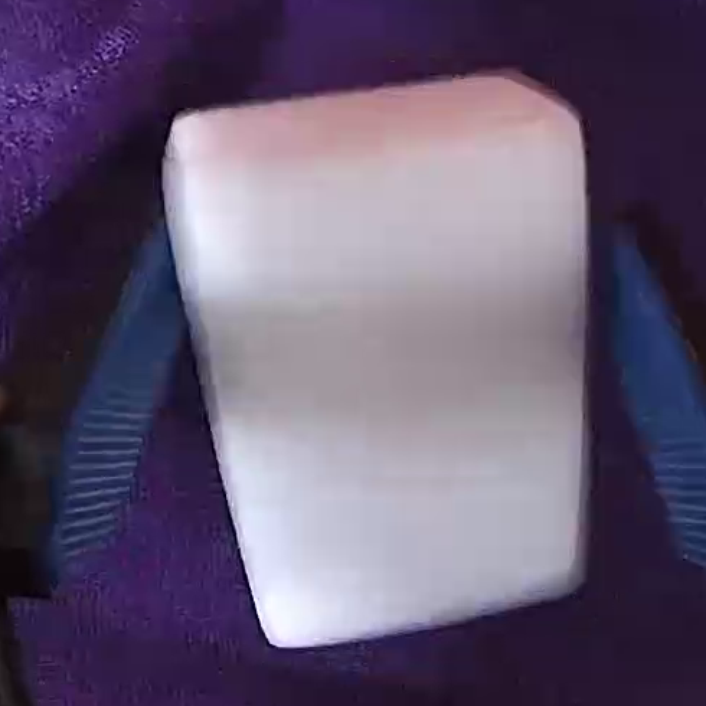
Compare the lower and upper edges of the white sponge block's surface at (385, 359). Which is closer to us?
the upper edge
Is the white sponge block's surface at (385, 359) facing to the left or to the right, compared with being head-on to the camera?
to the right
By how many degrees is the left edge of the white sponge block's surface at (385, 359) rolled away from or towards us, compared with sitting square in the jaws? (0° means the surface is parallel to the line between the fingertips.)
8 deg towards us
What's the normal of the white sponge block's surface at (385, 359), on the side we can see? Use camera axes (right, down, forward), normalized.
(0.11, 0.40, -0.91)
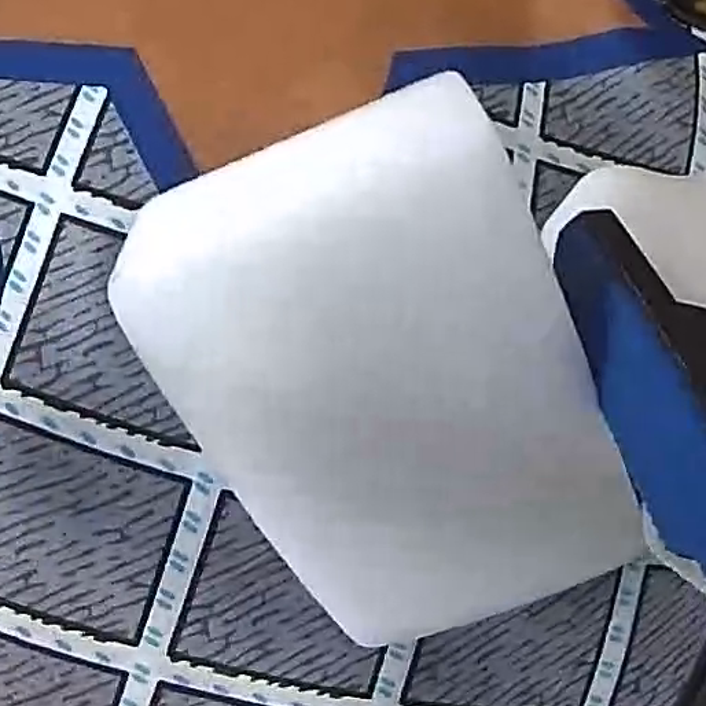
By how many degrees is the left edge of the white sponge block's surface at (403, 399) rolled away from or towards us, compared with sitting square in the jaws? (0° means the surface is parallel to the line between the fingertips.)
3 deg away from us
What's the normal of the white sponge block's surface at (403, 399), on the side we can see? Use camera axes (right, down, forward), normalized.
(0.05, 0.44, -0.90)
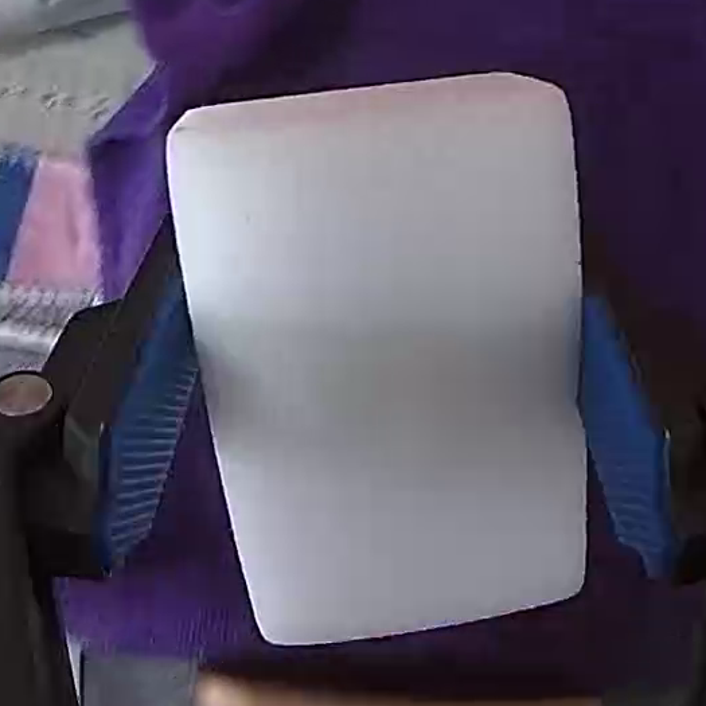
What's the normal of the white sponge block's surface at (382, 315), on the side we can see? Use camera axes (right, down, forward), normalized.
(0.11, 0.24, -0.97)
